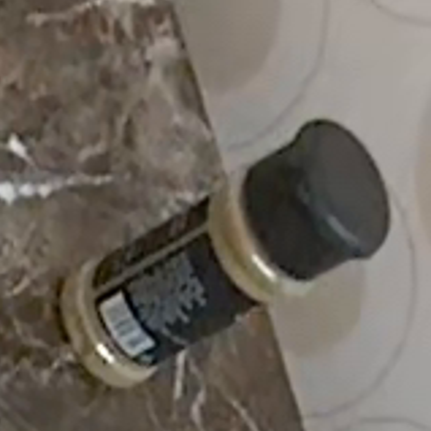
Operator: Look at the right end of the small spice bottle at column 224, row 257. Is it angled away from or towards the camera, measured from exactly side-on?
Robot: Towards the camera
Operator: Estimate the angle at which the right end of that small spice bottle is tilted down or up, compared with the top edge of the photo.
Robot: 30° up
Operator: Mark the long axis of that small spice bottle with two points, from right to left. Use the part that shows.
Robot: column 376, row 167 and column 74, row 345
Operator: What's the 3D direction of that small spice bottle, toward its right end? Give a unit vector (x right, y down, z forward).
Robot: x=0.75, y=-0.42, z=-0.51
